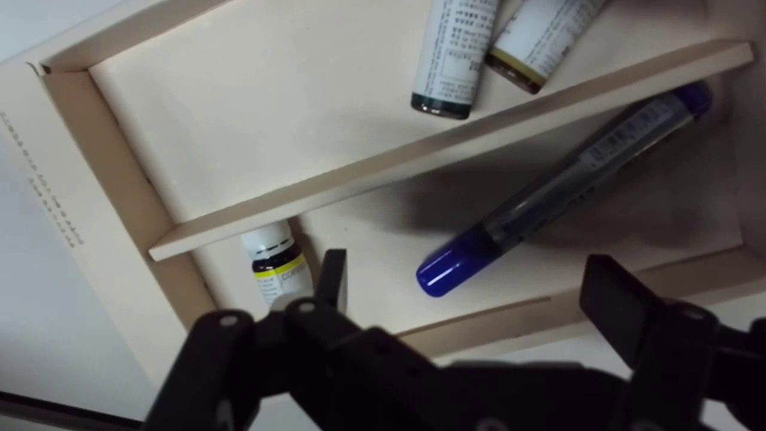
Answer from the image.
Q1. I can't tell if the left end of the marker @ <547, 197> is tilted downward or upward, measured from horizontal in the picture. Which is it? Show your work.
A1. Ends: left <421, 288>; right <704, 82>
Result: Downward.

